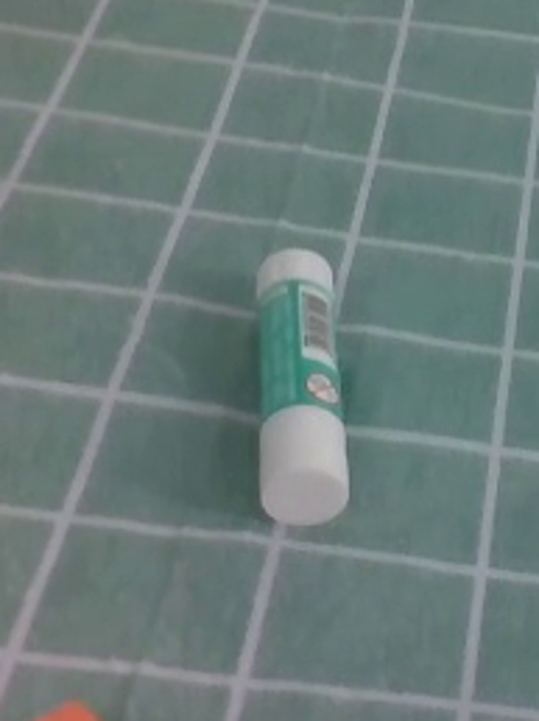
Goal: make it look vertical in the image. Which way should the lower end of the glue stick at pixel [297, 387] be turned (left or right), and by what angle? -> Turn it left by 3 degrees.
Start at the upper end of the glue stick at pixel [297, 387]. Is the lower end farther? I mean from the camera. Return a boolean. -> False
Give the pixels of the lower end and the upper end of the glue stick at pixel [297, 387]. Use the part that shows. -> [304, 524] and [291, 249]
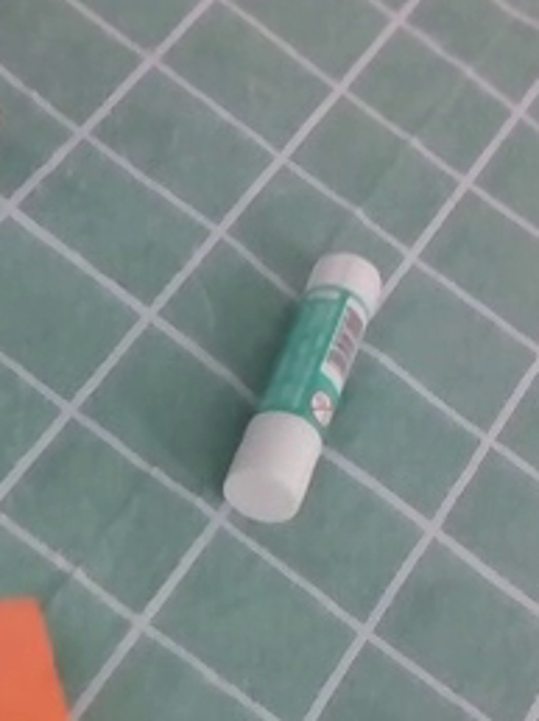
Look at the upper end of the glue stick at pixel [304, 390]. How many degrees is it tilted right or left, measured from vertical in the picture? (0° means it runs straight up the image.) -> Right by 21 degrees.
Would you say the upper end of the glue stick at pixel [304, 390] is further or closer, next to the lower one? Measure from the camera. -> Further.
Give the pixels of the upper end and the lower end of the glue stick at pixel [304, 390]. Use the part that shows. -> [356, 255] and [254, 520]
